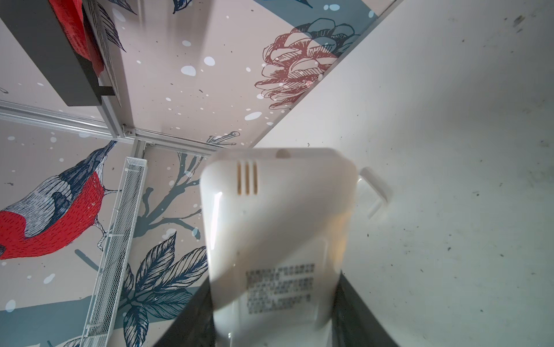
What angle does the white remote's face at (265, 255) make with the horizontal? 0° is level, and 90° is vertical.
74°
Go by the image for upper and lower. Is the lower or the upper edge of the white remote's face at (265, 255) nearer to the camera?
upper
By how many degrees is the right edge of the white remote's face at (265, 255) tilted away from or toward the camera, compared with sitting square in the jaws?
away by 7°
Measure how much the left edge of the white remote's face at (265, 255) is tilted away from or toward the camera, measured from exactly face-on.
toward by 6°
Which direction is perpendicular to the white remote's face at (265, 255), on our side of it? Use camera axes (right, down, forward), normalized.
(0.13, 0.31, -0.94)
